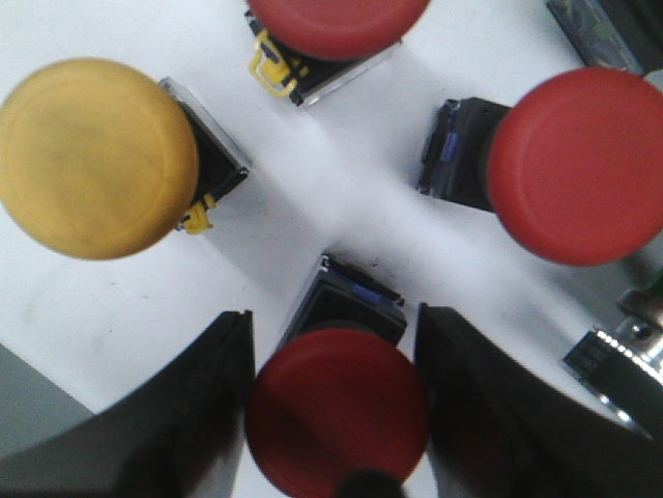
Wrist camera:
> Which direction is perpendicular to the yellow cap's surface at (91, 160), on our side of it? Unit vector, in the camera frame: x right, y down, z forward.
(0.04, 0.19, -0.98)
